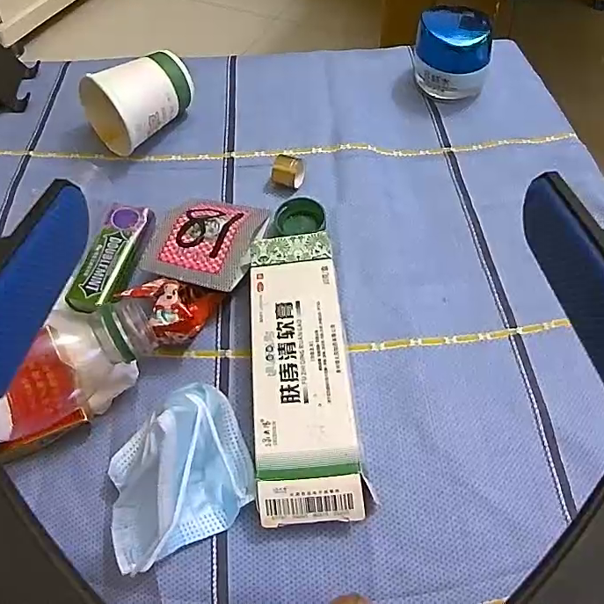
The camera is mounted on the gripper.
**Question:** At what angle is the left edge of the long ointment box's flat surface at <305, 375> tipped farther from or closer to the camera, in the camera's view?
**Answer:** 5° farther

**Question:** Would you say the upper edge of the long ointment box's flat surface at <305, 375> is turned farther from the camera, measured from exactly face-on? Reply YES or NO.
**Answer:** YES

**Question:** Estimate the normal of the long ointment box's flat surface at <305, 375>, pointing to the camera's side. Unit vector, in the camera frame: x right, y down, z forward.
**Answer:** [-0.08, -0.51, -0.86]

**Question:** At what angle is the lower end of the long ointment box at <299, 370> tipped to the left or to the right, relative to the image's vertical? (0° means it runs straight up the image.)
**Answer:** 4° right

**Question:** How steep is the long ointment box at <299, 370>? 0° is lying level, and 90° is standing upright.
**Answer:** 2°

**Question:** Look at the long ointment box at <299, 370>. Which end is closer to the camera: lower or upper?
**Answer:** lower

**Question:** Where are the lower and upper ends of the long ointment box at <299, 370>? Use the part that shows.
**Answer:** <310, 527> and <290, 209>

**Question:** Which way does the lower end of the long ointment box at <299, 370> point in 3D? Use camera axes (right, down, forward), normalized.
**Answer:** [0.05, 0.86, -0.51]

